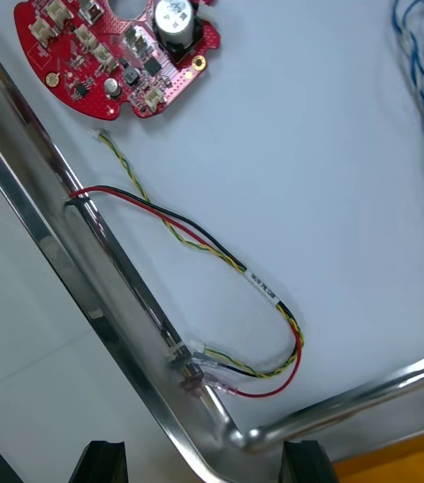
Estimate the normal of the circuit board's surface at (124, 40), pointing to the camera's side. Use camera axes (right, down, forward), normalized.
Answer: x=-0.02, y=0.06, z=-1.00
